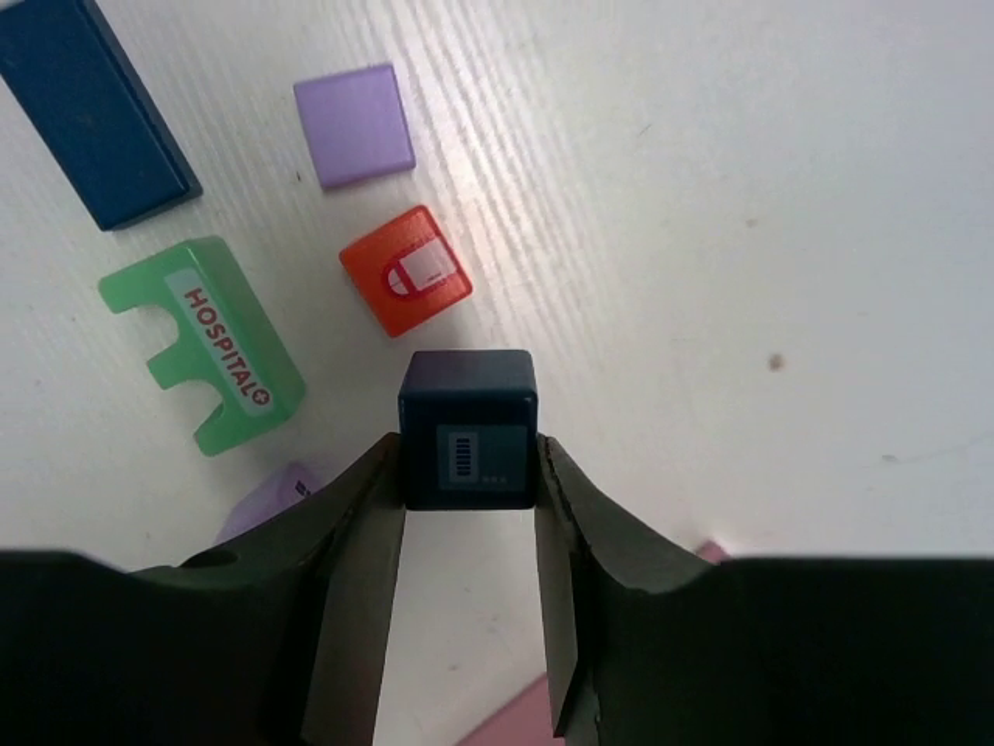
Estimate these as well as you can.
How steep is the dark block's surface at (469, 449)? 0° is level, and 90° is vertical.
9°.
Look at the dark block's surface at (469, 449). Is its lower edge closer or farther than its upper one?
Farther.
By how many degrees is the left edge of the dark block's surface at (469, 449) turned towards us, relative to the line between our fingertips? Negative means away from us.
2
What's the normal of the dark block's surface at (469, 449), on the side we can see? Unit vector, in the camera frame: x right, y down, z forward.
[0.03, 0.34, -0.94]
